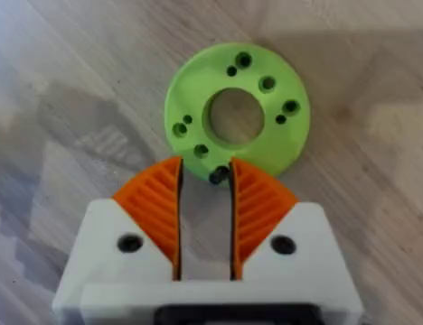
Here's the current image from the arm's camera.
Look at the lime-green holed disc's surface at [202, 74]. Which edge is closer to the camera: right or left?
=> Right
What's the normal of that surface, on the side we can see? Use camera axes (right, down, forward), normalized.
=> x=-0.20, y=0.25, z=-0.95
